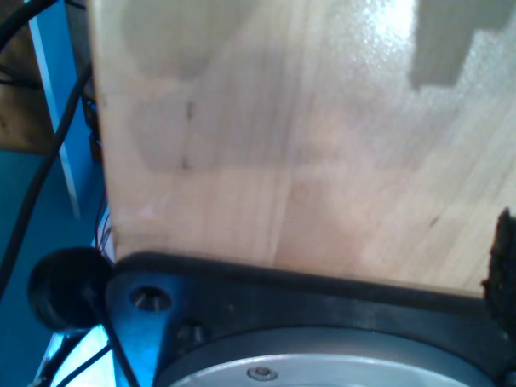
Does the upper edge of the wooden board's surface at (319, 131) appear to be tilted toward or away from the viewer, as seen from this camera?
toward

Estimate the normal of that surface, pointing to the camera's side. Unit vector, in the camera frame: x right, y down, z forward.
[-0.06, 0.67, -0.74]

